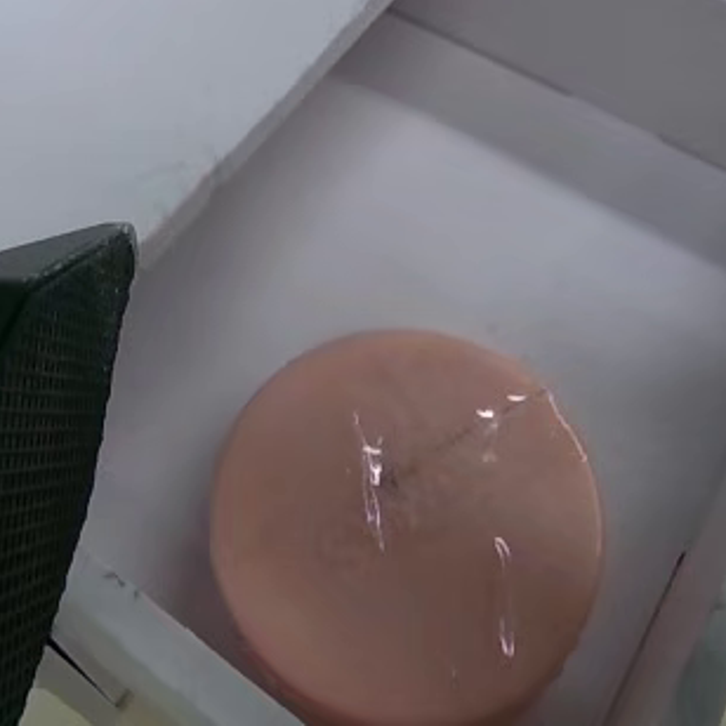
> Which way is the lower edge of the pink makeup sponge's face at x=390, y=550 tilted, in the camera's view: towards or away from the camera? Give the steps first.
Normal (right, down, forward): [0.02, -0.46, -0.89]
Result: Towards.
